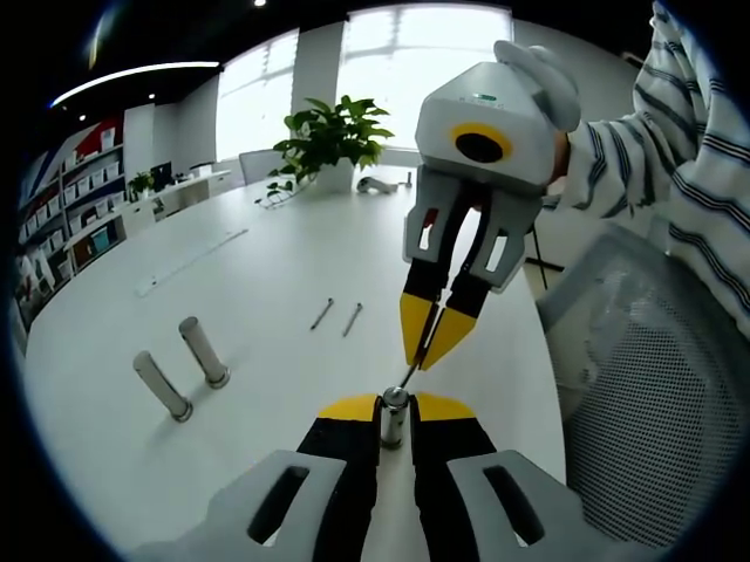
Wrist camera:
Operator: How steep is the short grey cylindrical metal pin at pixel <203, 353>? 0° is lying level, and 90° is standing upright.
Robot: 89°
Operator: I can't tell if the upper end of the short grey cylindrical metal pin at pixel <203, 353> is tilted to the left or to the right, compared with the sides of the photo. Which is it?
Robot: left
